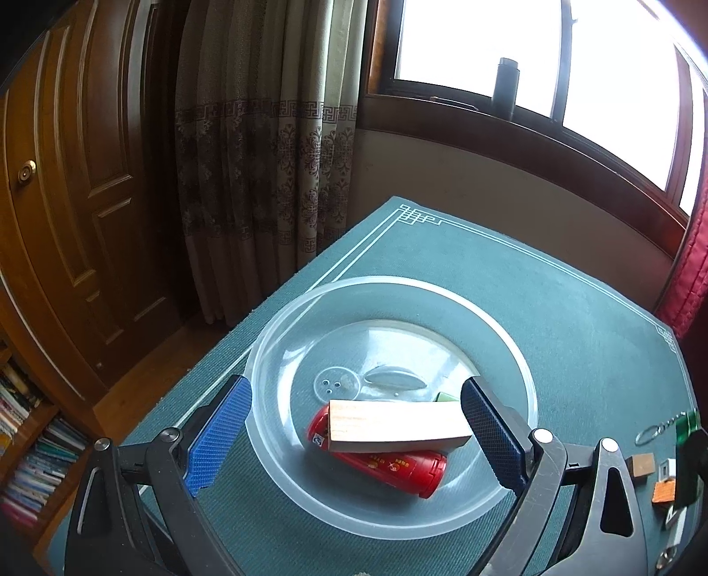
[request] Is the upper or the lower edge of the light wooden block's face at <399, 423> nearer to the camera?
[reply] The lower edge
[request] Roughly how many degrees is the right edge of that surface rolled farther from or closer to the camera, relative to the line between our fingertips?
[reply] 9 degrees farther from the camera
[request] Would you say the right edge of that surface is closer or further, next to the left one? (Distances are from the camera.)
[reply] Further
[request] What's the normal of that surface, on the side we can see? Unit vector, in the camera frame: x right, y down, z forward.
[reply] (0.16, -0.85, -0.50)
